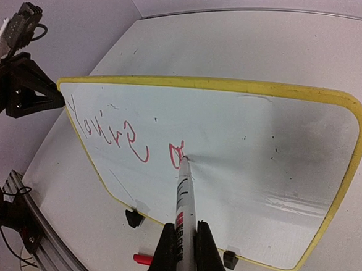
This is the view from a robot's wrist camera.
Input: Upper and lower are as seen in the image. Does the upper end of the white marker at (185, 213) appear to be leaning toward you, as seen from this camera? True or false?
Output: false
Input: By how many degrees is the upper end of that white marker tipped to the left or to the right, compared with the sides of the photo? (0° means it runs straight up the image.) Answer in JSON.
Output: {"direction": "none", "degrees": 0}
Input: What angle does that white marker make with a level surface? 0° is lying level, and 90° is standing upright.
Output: 36°
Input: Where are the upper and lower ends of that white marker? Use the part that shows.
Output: (185, 157) and (186, 270)
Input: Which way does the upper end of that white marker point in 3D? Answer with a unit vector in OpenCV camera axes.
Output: (0.02, -0.32, 0.95)
